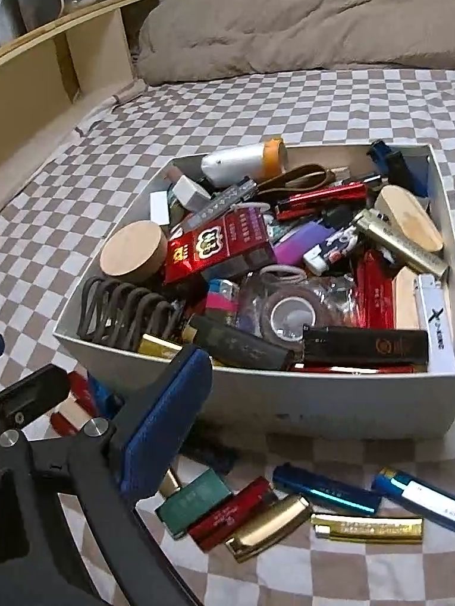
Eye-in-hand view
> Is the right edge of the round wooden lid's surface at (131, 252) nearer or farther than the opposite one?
Nearer
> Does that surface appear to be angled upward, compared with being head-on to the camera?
Yes
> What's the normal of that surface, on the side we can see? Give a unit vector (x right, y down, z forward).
x=-0.33, y=-0.58, z=-0.75
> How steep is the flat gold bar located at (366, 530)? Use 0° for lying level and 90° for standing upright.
1°
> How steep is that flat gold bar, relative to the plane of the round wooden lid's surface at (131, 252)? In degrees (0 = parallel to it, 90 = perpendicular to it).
1°
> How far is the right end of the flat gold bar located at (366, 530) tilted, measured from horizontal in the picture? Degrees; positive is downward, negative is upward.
3
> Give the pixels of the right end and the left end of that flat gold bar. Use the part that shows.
(423, 531) and (309, 525)
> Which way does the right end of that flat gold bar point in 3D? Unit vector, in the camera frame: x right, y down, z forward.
x=0.89, y=0.04, z=-0.45
